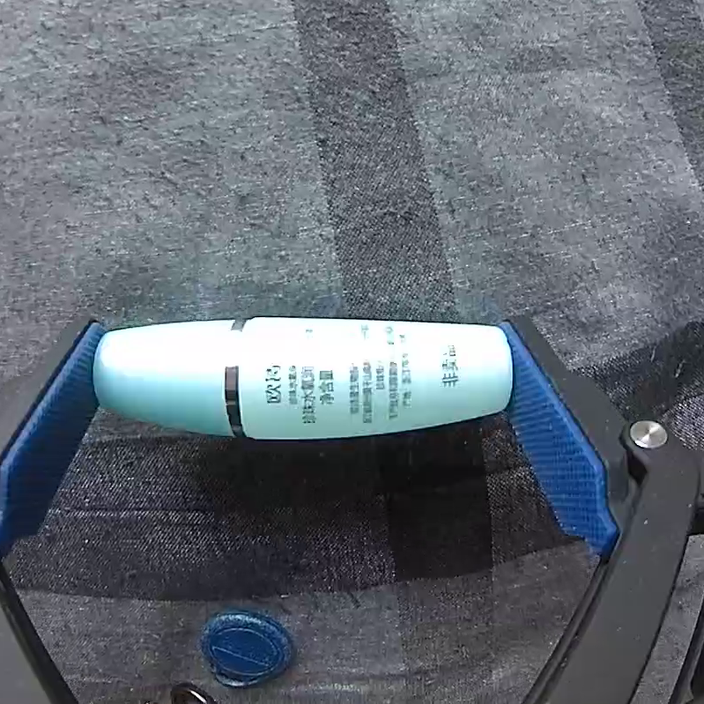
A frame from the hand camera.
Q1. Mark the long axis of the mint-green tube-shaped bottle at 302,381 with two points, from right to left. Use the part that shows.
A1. 511,370 and 93,371

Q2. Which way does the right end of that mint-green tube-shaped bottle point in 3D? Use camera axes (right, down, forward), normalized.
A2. x=1.00, y=-0.02, z=0.05

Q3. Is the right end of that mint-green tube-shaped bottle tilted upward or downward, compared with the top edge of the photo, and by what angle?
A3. 0 degrees.

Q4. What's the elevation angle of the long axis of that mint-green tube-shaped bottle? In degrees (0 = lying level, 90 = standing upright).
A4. 0 degrees.

